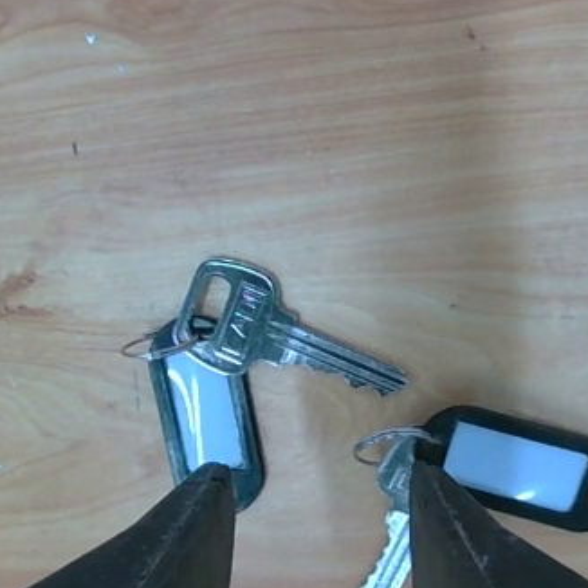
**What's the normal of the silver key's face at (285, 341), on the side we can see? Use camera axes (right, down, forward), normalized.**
x=-0.14, y=0.06, z=-0.99

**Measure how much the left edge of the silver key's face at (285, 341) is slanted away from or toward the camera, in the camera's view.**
Away from the camera by 9 deg.

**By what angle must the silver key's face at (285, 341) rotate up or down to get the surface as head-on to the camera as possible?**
Turn it up by 7 deg.

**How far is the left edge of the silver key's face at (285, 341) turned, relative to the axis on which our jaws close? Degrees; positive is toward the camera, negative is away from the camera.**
-5

